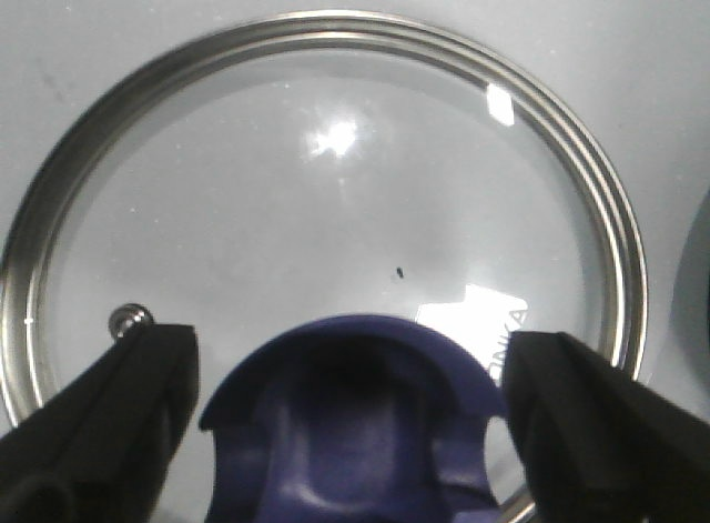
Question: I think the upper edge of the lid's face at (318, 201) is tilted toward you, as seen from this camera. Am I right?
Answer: Yes

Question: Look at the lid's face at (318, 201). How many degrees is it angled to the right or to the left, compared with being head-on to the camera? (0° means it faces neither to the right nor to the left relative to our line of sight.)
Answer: Right by 2°

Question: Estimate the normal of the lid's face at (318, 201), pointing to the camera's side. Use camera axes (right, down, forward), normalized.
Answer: x=0.11, y=0.27, z=-0.96

